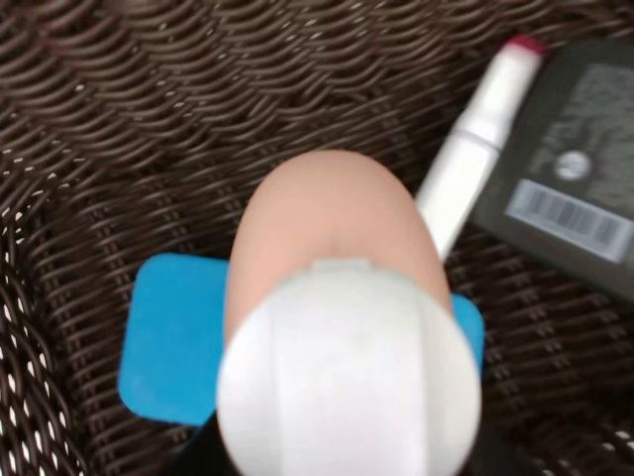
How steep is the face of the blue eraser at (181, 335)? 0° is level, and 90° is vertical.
7 degrees
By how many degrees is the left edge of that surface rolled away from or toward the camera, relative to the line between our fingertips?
Away from the camera by 2 degrees
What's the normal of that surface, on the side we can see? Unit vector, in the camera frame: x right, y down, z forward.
(-0.04, -0.15, -0.99)
